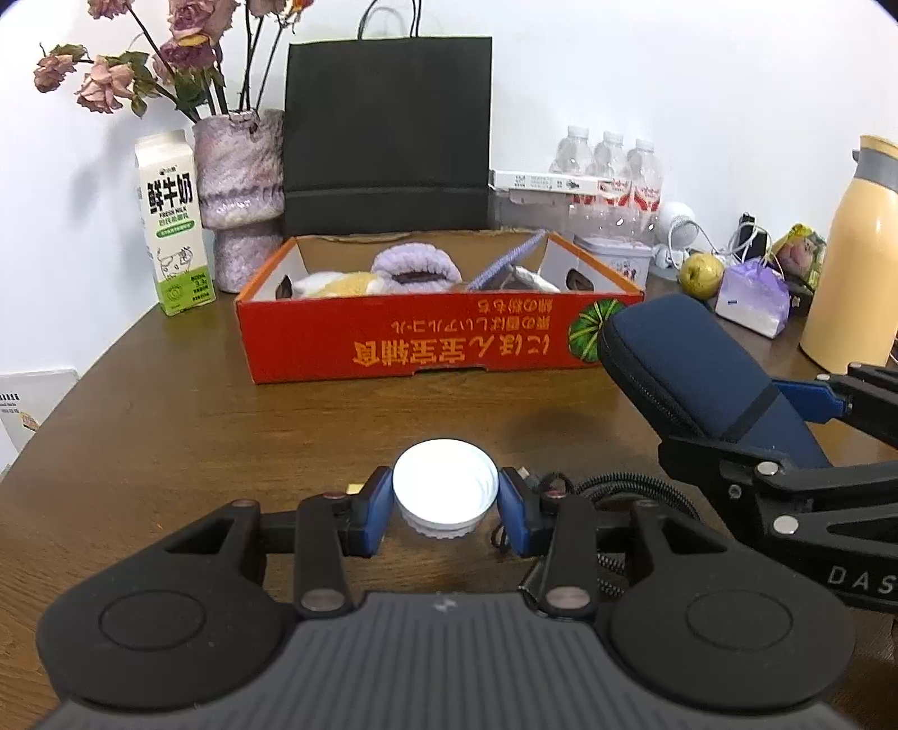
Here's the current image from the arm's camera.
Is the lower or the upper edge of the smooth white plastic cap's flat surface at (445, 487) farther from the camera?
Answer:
the upper edge
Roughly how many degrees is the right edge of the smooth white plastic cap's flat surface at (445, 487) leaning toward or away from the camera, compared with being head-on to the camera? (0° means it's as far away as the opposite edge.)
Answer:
4° away from the camera
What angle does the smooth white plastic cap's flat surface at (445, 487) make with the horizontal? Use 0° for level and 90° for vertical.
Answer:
3°
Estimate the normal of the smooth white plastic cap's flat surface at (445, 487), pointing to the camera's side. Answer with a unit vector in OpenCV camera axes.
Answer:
[0.05, -0.84, -0.54]
